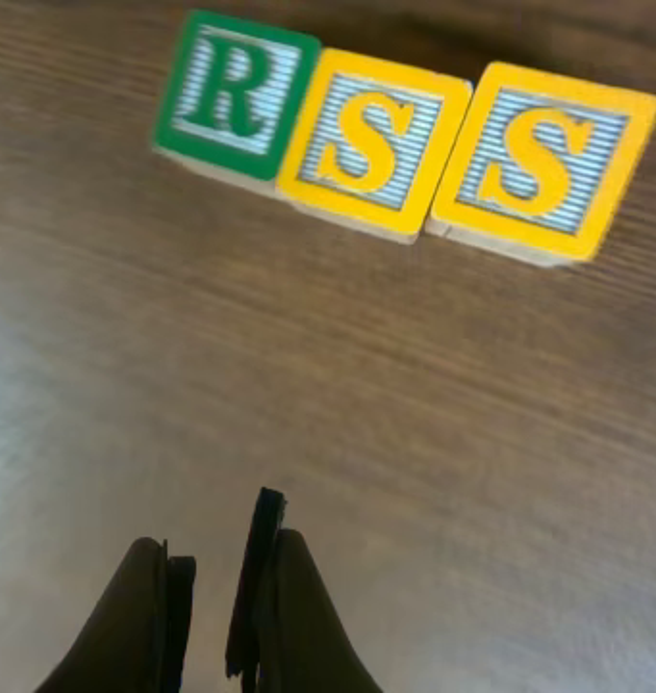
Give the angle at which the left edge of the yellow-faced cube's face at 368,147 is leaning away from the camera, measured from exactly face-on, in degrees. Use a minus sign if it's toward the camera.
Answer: 3
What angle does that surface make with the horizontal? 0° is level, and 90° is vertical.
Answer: 1 deg
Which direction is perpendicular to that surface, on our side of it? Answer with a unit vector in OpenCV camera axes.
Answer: (-0.11, 0.10, -0.99)
